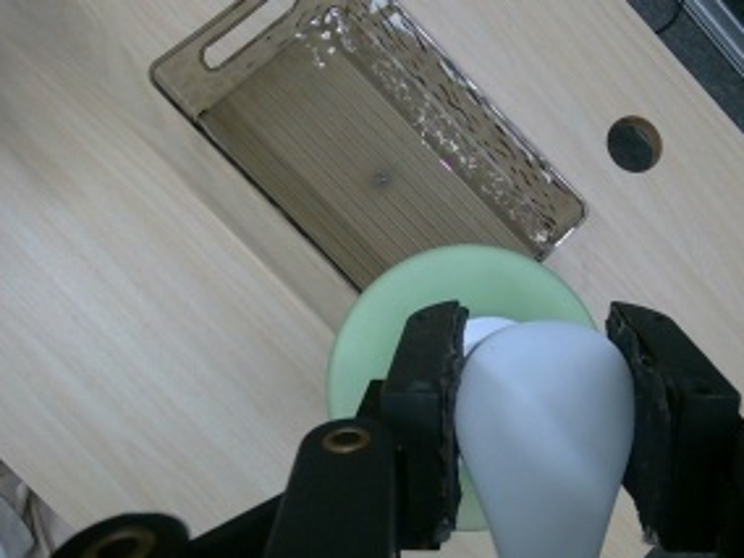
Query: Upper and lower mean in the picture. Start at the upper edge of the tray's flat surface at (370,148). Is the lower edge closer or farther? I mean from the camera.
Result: Closer.
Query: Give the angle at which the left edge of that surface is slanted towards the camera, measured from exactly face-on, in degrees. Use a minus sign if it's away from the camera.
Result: -3
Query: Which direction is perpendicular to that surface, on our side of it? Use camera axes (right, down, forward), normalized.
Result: [-0.06, -0.13, -0.99]
